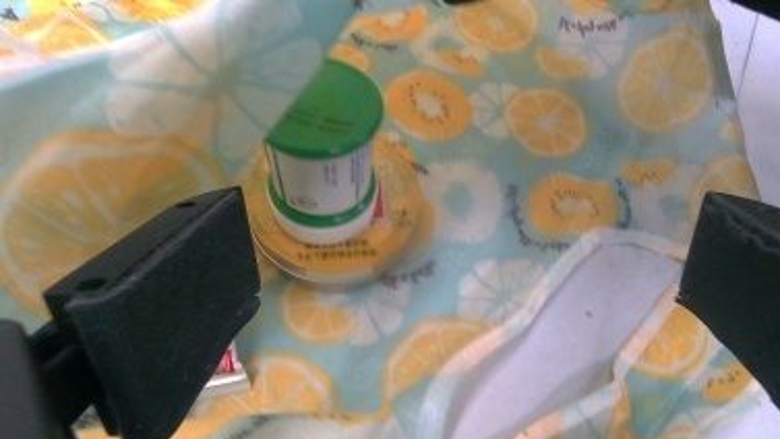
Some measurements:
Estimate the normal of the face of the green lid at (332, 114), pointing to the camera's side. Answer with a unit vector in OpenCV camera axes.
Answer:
x=0.07, y=-0.45, z=-0.89
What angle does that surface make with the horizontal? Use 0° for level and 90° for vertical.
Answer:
3 degrees
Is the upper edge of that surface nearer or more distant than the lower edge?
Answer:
more distant
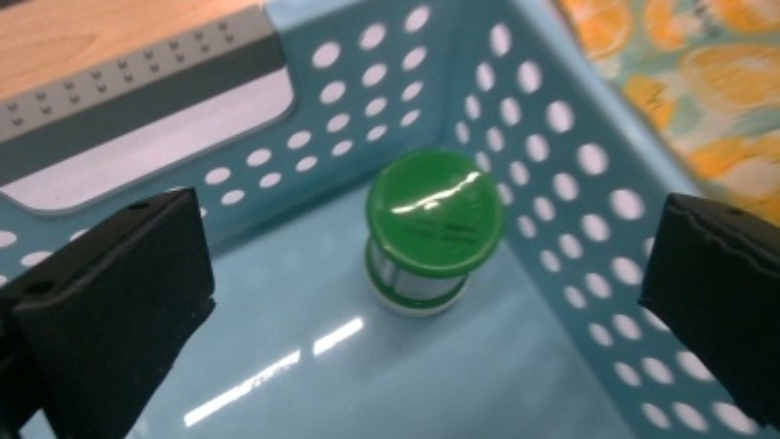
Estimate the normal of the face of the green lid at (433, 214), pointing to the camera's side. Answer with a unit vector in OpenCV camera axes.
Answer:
x=0.03, y=-0.37, z=-0.93
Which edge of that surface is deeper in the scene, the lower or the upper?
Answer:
the upper edge
